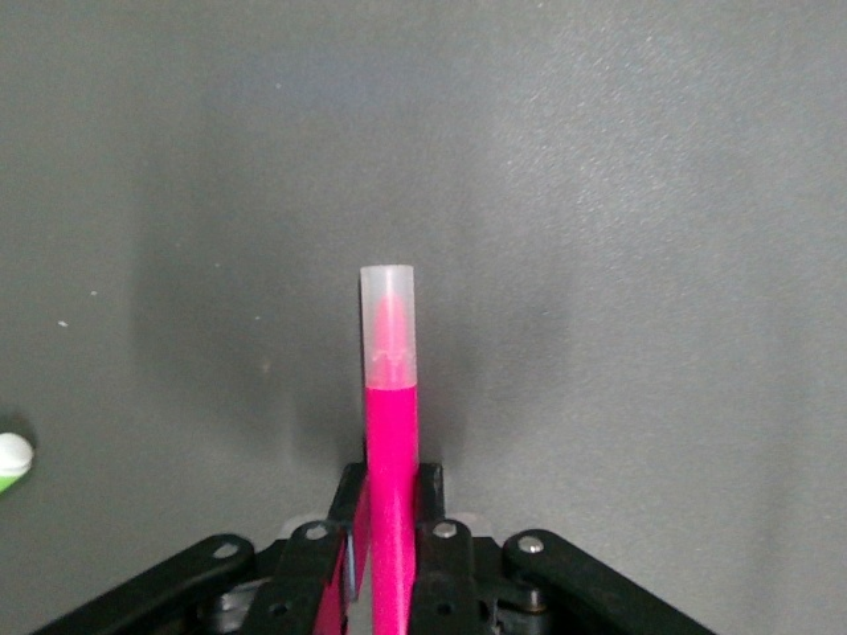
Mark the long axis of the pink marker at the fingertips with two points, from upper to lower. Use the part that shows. (388, 266) and (395, 634)
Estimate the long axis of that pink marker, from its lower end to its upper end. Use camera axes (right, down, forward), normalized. [-0.02, -1.00, 0.02]
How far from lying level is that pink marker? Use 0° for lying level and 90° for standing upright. 4°.
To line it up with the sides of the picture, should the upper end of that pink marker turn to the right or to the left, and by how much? Turn it to the right by 1°.
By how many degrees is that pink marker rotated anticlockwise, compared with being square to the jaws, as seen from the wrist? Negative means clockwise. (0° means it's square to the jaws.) 0
